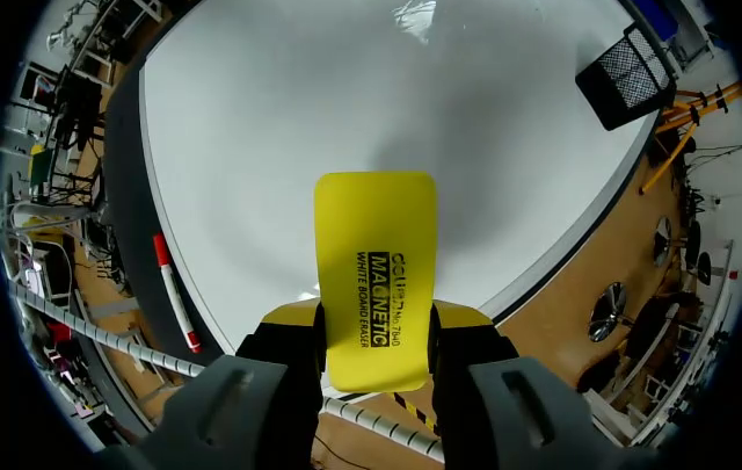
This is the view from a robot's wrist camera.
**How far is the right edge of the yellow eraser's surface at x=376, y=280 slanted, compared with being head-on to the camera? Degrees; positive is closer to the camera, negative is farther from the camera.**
0

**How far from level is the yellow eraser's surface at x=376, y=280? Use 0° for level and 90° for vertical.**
5°

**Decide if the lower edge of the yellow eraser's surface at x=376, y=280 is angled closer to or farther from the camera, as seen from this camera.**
Farther

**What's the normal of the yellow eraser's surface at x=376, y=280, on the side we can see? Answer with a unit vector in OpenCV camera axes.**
(-0.02, 0.12, -0.99)

